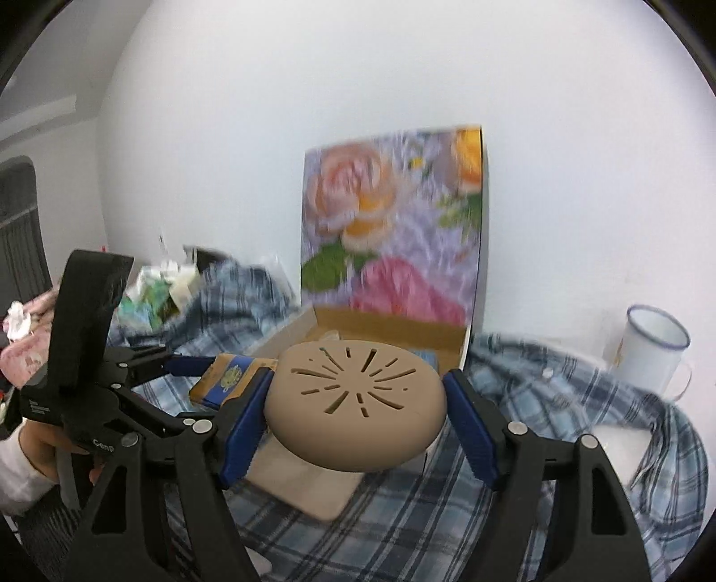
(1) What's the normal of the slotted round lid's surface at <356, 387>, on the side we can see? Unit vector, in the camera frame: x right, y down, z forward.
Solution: x=0.04, y=-0.94, z=-0.35
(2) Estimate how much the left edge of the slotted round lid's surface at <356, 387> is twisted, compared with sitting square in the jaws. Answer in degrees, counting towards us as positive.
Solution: 2
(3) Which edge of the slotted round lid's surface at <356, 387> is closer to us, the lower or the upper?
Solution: Lower
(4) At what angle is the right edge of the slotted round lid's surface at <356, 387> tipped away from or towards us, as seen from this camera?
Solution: Away by 4 degrees
